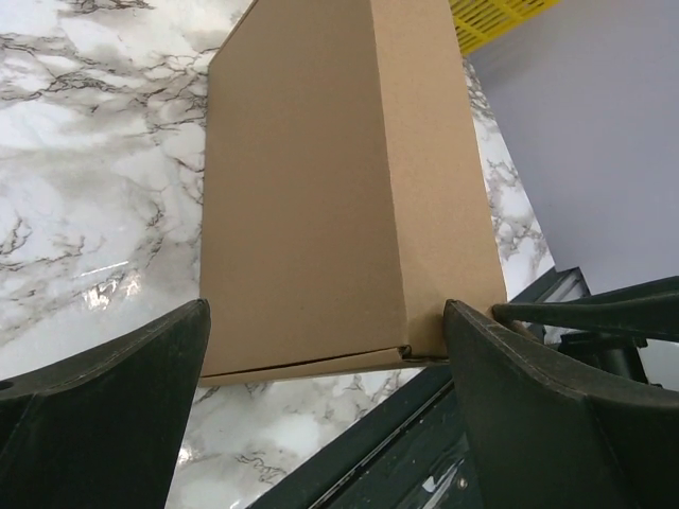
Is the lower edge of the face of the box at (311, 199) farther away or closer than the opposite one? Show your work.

Normal (right, down, forward): x=-0.77, y=-0.14, z=-0.62
Result: closer

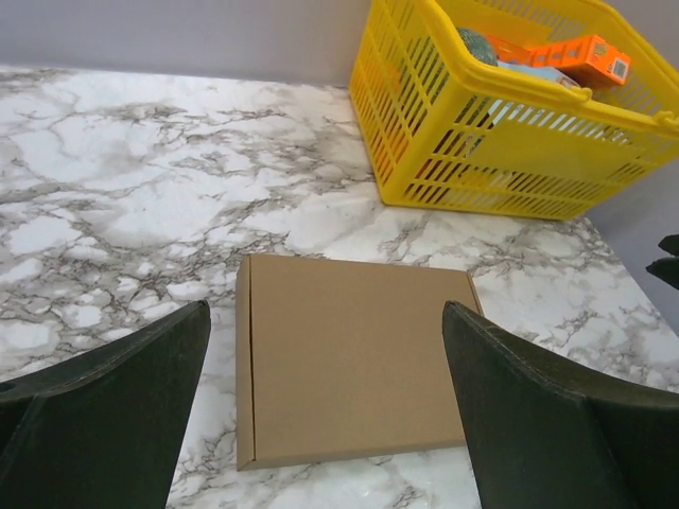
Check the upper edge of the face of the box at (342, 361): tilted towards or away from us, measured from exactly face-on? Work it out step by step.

Normal (right, down, forward): x=0.35, y=-0.52, z=-0.78
Result: away from us

